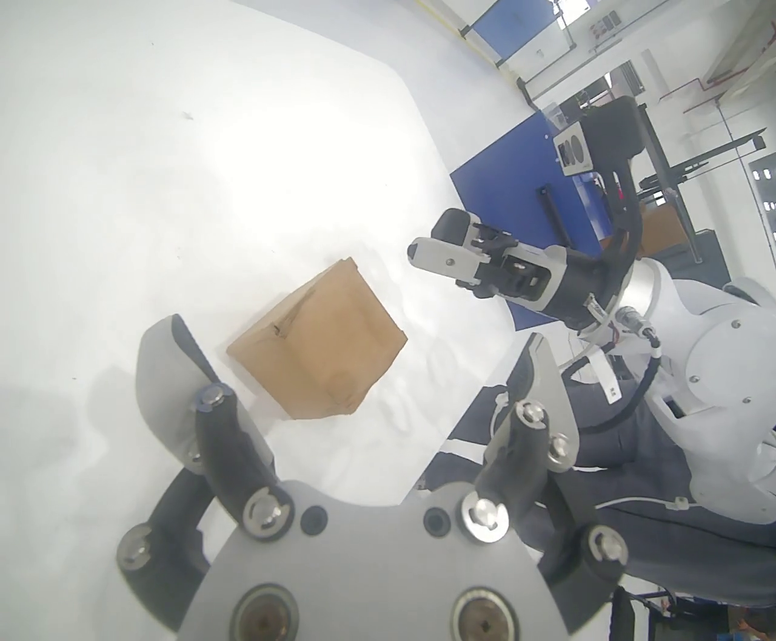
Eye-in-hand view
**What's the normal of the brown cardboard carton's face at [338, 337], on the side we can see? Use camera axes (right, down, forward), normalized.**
x=0.70, y=-0.17, z=-0.70

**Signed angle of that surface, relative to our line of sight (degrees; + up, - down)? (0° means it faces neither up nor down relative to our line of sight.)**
9

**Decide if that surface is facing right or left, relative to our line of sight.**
right

